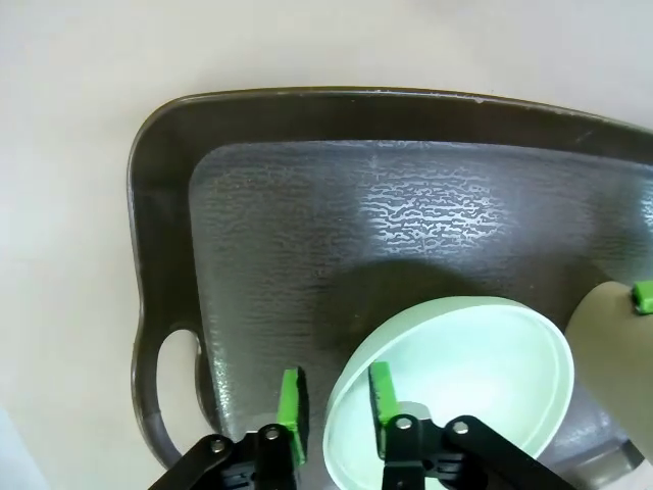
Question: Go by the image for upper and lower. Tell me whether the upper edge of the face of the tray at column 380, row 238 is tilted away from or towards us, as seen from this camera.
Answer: Towards

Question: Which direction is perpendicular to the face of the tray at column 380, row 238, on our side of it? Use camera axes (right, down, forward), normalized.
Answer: [0.05, 0.23, -0.97]

